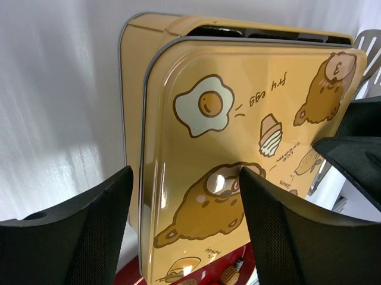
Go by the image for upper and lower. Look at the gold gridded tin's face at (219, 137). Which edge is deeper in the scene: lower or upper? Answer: The lower edge
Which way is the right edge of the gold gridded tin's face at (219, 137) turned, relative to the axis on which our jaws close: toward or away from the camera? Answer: Away from the camera
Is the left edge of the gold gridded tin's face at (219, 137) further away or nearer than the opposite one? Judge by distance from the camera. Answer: Nearer
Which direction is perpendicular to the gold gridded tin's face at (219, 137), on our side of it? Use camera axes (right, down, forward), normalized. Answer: [0.52, 0.48, -0.70]
